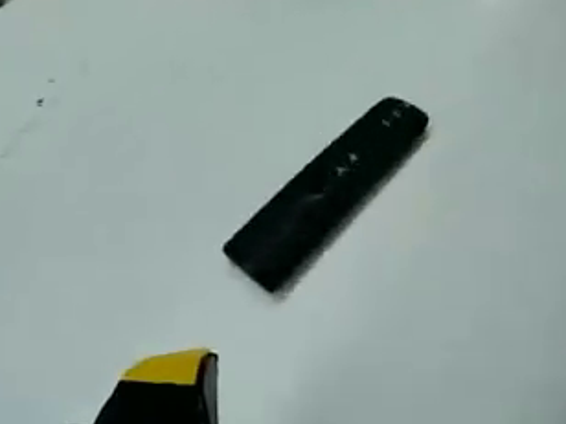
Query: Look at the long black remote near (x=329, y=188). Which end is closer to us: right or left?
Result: the left end
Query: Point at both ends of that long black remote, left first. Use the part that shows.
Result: (x=245, y=273) and (x=415, y=104)
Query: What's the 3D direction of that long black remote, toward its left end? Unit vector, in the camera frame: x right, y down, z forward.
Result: [-0.69, 0.67, -0.27]
